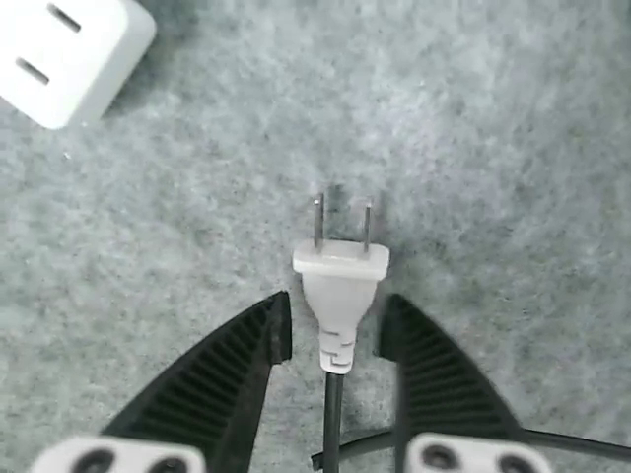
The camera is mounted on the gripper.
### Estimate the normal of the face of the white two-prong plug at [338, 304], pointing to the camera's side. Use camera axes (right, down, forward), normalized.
[-0.08, 0.47, -0.88]

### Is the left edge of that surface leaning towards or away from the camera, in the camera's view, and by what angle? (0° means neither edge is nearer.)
Away by 2 deg

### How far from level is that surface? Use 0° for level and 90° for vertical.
8 deg

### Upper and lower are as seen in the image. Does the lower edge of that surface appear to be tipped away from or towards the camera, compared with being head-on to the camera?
Away

